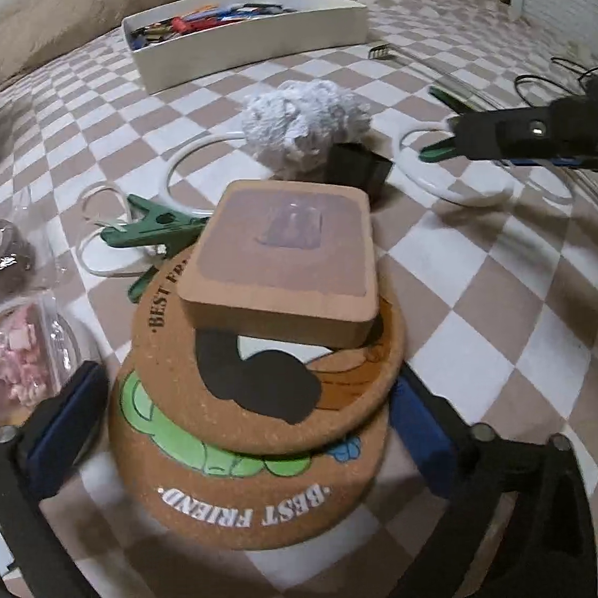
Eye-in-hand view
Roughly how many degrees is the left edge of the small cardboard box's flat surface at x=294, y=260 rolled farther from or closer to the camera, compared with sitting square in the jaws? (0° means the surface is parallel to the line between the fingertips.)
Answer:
Farther from the camera by 7 degrees.
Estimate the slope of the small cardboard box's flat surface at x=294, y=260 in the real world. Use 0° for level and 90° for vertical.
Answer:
10 degrees.
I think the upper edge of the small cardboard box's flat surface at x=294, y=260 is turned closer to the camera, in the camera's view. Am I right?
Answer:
No.
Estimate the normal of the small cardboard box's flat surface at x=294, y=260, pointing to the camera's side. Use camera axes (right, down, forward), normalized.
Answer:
x=0.03, y=-0.64, z=-0.77
